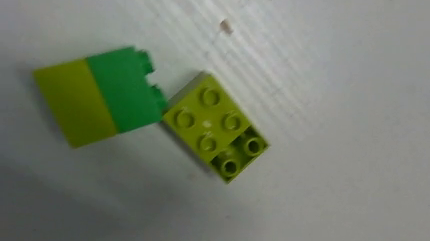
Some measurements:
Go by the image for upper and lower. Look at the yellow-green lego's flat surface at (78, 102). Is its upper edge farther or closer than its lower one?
Closer.
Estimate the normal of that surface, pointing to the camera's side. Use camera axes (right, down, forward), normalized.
[0.18, 0.18, -0.97]
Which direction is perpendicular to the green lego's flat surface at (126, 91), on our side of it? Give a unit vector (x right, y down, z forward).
[0.24, 0.13, -0.96]
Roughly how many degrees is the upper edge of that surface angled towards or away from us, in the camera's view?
4 degrees towards us.
